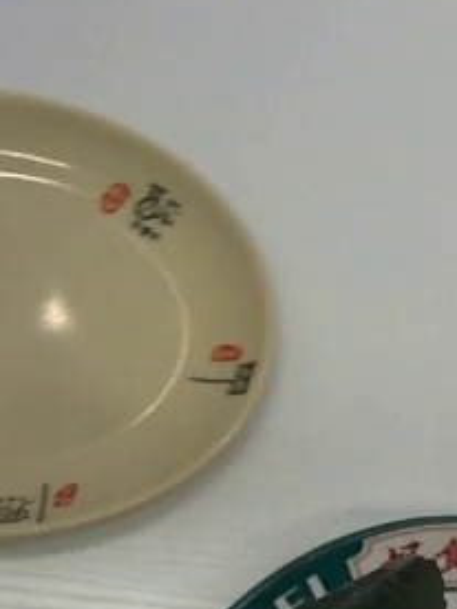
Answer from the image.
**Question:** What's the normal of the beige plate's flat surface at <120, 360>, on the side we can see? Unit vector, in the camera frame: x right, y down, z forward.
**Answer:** x=0.01, y=-0.47, z=-0.88

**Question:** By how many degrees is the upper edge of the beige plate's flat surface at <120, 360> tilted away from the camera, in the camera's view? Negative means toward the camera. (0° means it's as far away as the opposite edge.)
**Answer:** 25

